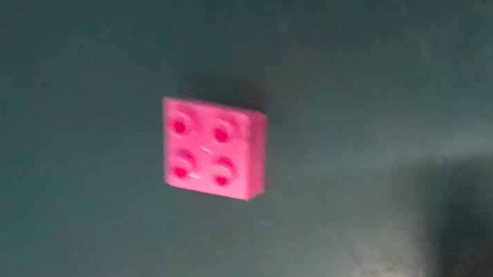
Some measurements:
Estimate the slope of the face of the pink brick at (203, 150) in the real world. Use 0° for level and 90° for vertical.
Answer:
1°
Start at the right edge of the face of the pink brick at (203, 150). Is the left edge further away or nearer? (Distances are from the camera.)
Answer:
further away
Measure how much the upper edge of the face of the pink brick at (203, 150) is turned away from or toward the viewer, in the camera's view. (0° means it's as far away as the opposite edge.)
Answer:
toward by 5°
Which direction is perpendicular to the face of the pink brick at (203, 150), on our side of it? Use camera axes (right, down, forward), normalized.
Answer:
[-0.39, 0.05, -0.92]
